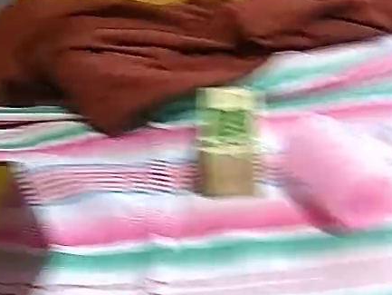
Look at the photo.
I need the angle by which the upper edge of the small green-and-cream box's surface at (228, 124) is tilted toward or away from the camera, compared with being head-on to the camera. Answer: away by 58°
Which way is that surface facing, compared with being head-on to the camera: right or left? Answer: left
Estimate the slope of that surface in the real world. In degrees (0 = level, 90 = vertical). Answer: 2°
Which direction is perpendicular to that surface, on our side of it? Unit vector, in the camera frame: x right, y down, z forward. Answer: (-0.14, -0.82, -0.55)
